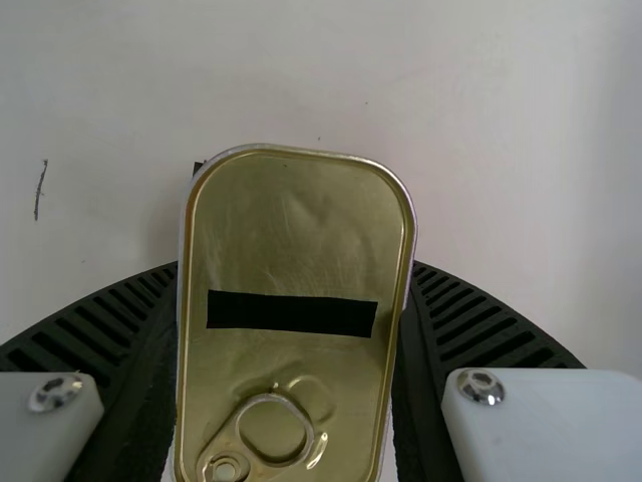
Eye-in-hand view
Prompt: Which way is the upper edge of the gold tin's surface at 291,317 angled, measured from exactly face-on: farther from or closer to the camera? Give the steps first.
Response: Normal (right, down, forward): x=0.10, y=0.11, z=-0.99
Result: closer to the camera

